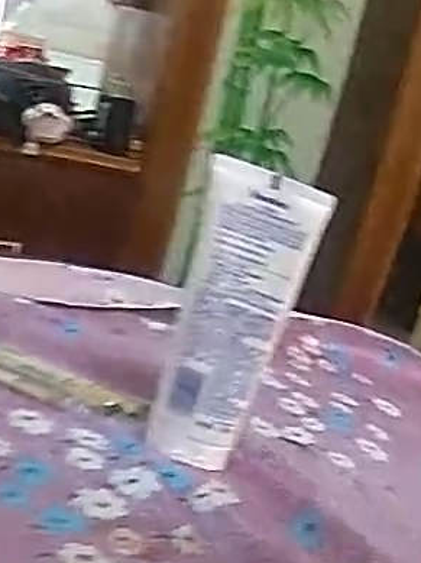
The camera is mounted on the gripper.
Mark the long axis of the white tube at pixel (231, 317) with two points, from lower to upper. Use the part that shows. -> (183, 465) and (275, 171)
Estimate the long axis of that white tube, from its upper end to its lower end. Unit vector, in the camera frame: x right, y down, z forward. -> x=-0.30, y=0.95, z=0.10
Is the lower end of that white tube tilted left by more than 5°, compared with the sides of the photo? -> Yes.
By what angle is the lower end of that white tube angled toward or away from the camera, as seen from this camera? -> 8° away from the camera.
